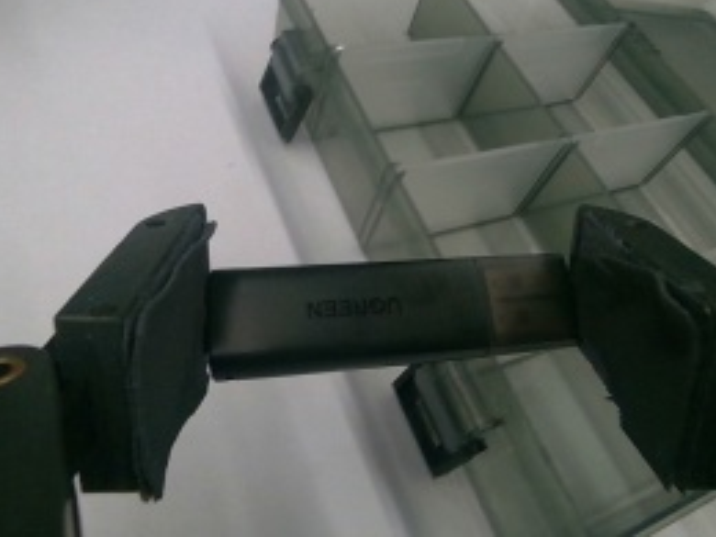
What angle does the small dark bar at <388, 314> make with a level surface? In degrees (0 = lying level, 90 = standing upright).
12 deg
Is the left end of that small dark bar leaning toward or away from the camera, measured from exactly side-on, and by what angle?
toward by 7 deg
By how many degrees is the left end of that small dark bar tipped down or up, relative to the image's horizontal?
down by 5 deg
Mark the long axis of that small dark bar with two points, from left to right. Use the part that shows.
<209, 329> and <574, 299>
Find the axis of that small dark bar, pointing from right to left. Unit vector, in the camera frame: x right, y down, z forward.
(-0.99, 0.08, -0.06)
